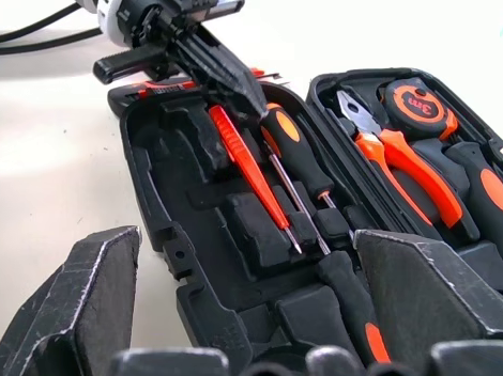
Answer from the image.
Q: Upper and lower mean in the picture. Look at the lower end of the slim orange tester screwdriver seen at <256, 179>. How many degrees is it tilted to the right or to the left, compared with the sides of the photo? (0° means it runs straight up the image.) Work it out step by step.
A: Ends: lower <300, 252>; upper <212, 106>
Result: 31 degrees right.
